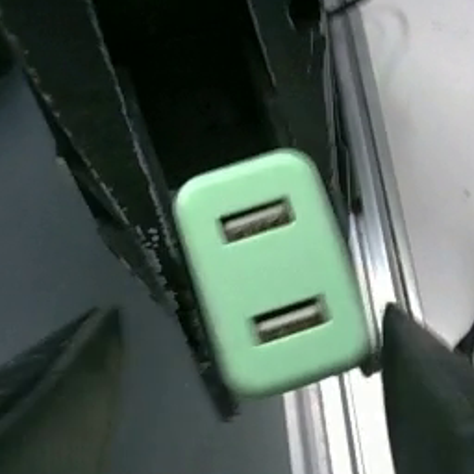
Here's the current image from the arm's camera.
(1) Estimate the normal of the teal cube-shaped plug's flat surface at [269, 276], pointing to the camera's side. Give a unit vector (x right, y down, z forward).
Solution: [-0.20, -0.10, -0.98]
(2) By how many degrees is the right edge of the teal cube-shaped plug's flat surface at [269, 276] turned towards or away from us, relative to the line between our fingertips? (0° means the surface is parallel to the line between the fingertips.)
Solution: 8 degrees towards.
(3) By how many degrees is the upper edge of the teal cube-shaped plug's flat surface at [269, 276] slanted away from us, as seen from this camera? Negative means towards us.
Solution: 3
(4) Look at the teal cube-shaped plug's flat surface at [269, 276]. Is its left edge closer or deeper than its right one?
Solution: Deeper.
